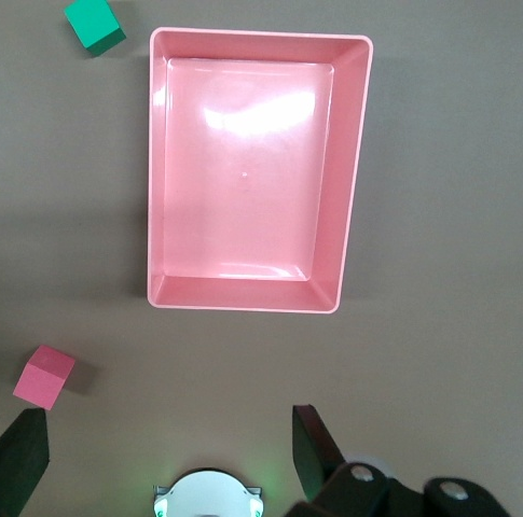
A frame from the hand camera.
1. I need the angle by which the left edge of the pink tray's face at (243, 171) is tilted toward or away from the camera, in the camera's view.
Toward by 5 deg
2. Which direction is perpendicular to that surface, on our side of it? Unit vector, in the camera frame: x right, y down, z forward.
(0.13, 0.27, -0.95)
